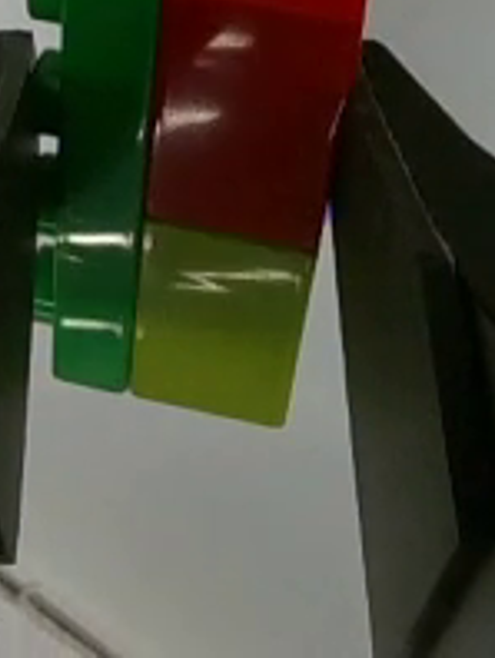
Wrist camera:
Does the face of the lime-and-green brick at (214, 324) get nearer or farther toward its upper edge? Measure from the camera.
Nearer.
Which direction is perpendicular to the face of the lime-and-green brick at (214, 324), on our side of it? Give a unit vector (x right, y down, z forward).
[-0.08, 0.73, -0.68]
